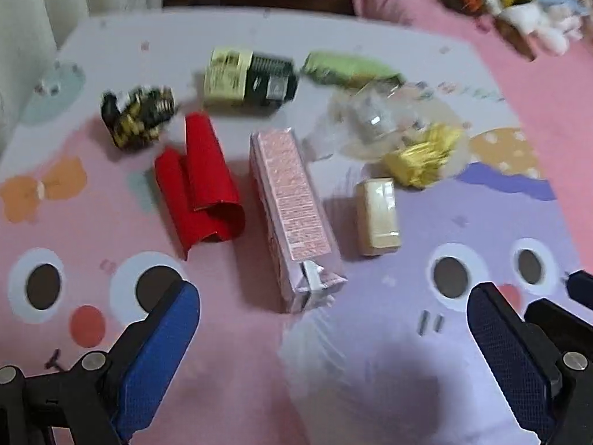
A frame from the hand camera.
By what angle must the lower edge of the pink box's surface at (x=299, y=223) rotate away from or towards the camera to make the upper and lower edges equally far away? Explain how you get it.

Normal (right, down, forward): [0.08, -0.49, -0.87]
Result: Turn it away from the camera by 29°.

